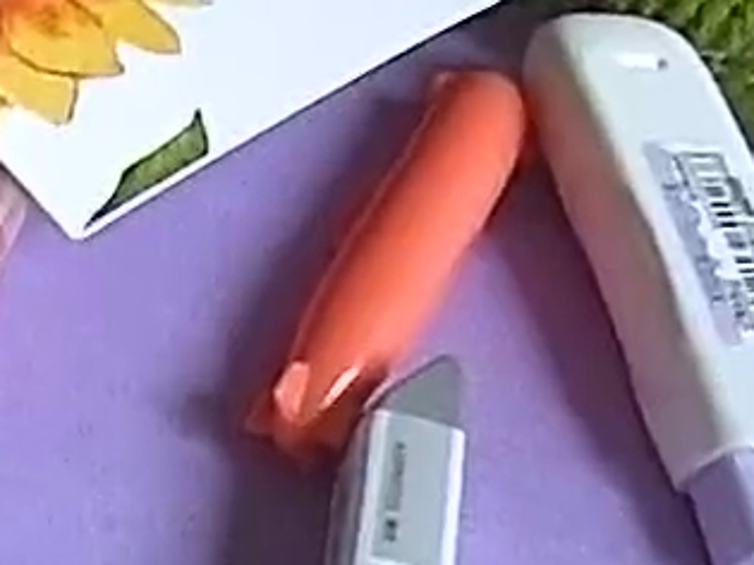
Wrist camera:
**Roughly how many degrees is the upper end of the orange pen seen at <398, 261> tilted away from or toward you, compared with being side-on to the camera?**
Away from me by 42 degrees.

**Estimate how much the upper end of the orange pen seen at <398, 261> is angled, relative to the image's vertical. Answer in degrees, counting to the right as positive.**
30

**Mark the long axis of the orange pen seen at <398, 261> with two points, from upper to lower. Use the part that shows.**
<505, 72> and <289, 450>

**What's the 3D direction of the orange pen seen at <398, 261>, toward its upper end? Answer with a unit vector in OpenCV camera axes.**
(0.39, -0.67, 0.64)

